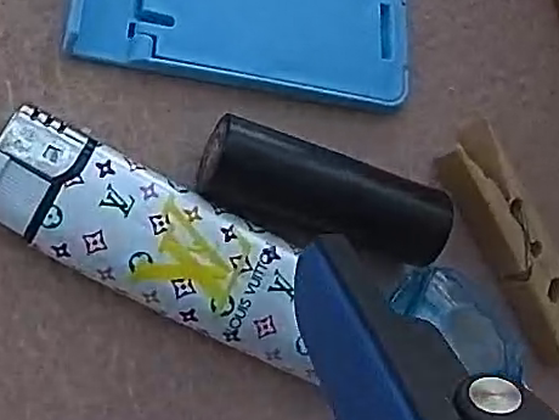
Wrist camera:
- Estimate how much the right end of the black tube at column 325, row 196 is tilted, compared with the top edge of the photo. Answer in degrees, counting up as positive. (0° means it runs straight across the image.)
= -17
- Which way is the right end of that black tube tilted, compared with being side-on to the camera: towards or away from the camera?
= Away from the camera.
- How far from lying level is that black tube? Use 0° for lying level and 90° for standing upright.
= 2 degrees.
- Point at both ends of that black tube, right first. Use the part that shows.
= column 449, row 234 and column 201, row 157
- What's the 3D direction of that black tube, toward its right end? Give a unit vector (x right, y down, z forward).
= x=0.91, y=0.29, z=0.28
